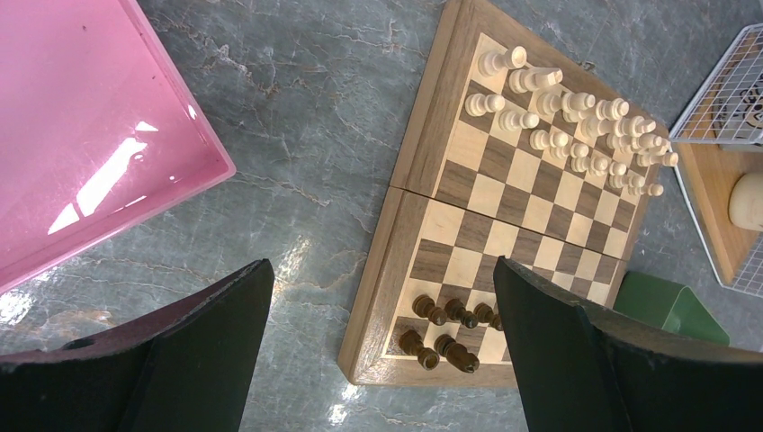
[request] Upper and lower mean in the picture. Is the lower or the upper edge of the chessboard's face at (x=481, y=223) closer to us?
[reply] the upper edge
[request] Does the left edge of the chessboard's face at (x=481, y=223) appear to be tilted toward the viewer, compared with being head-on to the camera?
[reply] yes
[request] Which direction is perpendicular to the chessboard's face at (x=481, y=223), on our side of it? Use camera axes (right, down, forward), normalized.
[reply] [0.44, 0.18, -0.88]
